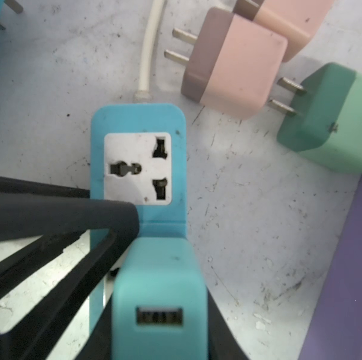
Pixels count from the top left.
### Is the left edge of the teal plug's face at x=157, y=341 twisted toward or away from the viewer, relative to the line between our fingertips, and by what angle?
2 deg away from the viewer

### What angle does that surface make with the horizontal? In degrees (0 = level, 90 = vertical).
1 deg

